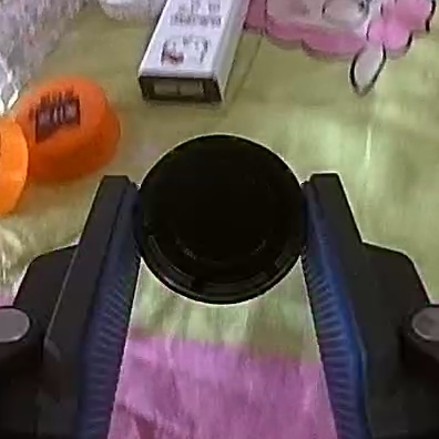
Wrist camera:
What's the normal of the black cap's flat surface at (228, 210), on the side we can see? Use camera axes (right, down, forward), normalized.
x=-0.10, y=0.30, z=-0.95
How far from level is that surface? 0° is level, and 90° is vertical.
50°
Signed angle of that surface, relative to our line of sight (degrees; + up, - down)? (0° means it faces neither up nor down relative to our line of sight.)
-17
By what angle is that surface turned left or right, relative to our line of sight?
5° left
